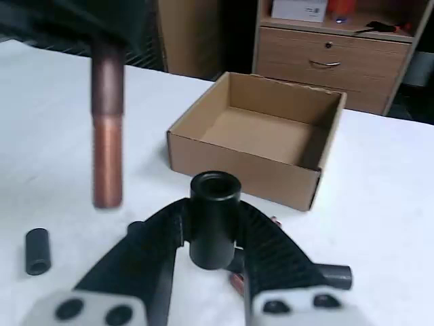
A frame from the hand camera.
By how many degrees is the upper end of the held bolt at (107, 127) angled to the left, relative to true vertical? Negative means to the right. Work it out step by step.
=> Ends: upper (106, 42); lower (108, 208)
Axis, lower to upper (right, down, forward): (0.01, -1.00, -0.04)
Up: (-0.01, -0.76, -0.65)
Result: -18
